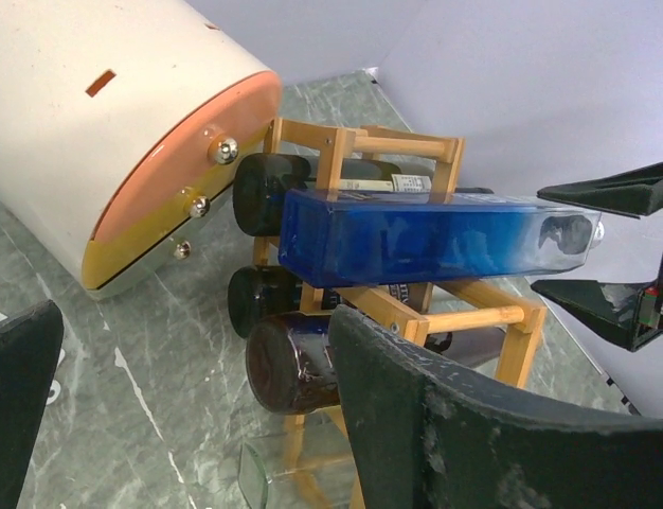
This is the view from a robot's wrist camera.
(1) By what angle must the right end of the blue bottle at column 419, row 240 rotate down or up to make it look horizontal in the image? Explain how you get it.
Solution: Ends: right column 599, row 235; left column 279, row 244
Result: Turn it 2° down.
